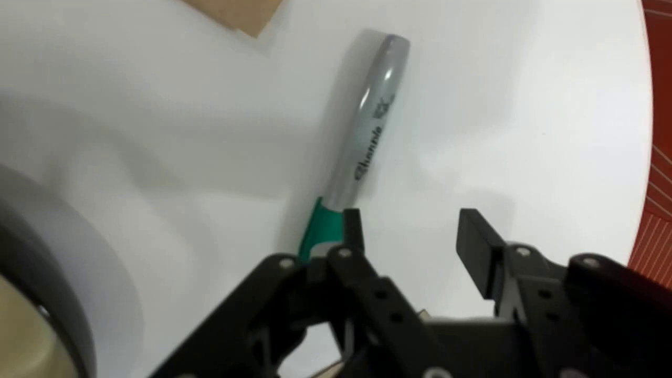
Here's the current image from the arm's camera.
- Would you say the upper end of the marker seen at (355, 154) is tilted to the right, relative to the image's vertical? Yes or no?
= Yes
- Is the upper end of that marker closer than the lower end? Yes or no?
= Yes
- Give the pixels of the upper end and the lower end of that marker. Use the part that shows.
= (401, 36) and (312, 264)
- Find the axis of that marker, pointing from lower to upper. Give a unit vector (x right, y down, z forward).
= x=0.34, y=-0.87, z=-0.35
